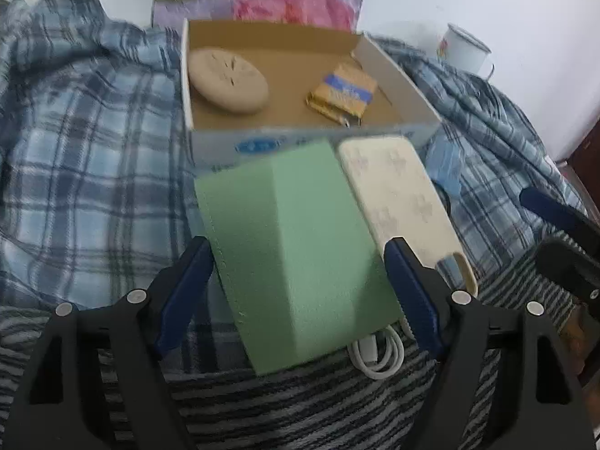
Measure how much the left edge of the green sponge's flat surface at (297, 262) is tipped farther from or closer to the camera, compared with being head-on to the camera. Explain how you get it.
Normal (right, down, forward): x=0.09, y=-0.29, z=-0.95
Result: closer by 5°
